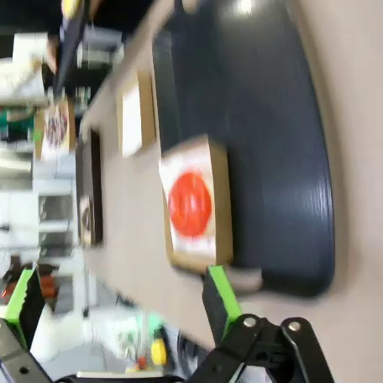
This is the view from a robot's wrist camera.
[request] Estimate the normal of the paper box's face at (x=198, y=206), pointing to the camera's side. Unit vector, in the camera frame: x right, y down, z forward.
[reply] (-0.83, 0.05, -0.56)
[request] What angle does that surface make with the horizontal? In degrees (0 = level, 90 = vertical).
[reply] 1°
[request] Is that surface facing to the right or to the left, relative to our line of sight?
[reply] left
